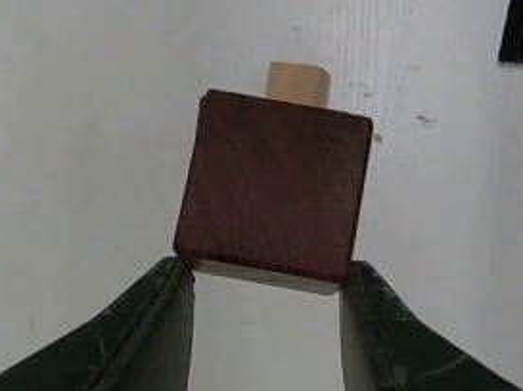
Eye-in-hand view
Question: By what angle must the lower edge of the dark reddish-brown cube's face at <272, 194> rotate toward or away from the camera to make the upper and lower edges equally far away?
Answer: Turn it 11 degrees away from the camera.

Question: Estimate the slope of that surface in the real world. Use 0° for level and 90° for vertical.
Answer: 19 degrees.

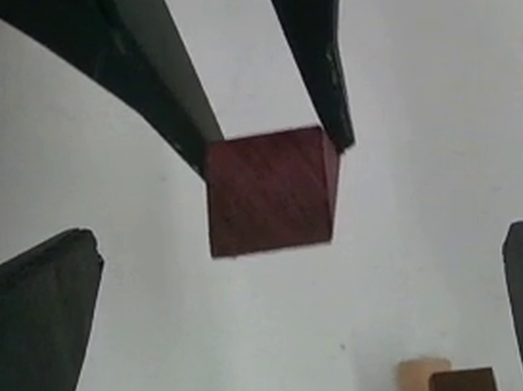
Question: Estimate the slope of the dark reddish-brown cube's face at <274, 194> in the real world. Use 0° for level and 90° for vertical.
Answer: 21 degrees.

